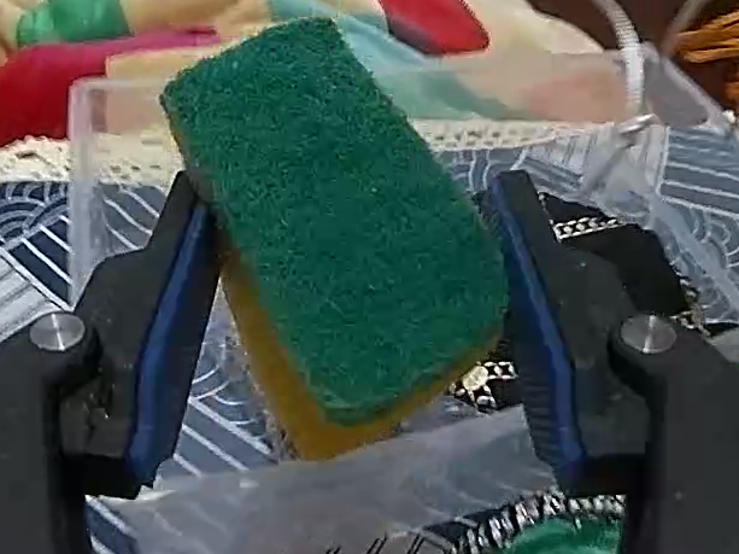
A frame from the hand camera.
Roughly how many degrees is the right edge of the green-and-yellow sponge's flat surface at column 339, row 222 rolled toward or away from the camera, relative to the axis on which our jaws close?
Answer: 2° toward the camera.
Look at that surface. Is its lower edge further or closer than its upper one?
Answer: Closer.
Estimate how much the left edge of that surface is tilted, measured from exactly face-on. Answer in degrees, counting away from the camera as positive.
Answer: 3
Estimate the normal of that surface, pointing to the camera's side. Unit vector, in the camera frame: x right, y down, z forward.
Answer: (-0.01, -0.18, -0.98)
